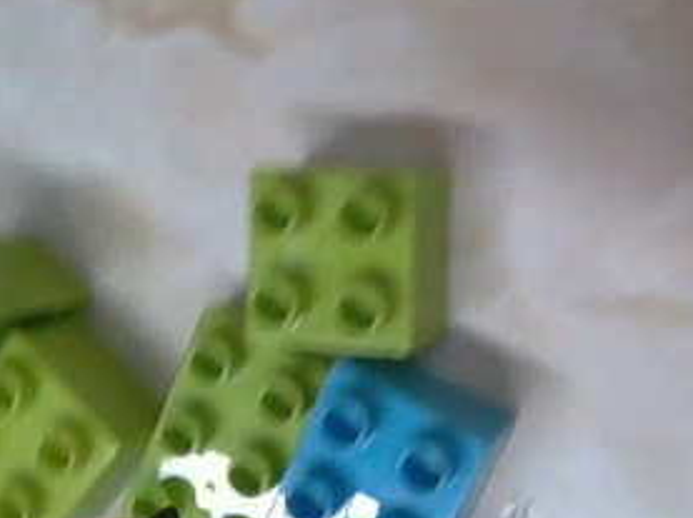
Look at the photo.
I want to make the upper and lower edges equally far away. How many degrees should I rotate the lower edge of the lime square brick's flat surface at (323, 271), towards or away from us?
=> turn it 6° towards us
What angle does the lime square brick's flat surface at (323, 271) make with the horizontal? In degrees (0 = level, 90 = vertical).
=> 2°
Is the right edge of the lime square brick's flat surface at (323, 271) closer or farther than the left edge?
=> closer
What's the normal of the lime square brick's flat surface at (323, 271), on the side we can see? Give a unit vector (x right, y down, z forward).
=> x=-0.38, y=0.08, z=-0.92
